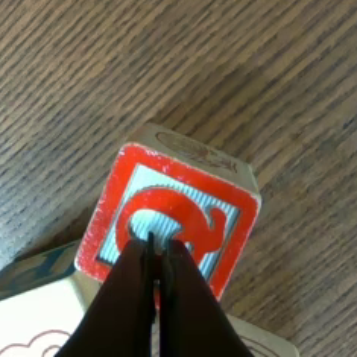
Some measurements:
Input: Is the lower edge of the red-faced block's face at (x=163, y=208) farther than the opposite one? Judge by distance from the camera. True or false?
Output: true
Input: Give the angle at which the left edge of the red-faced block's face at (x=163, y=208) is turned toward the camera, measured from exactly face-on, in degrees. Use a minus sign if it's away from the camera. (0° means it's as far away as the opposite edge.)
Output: -2
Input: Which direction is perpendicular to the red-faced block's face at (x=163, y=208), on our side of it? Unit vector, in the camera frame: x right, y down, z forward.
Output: x=0.00, y=0.21, z=-0.98
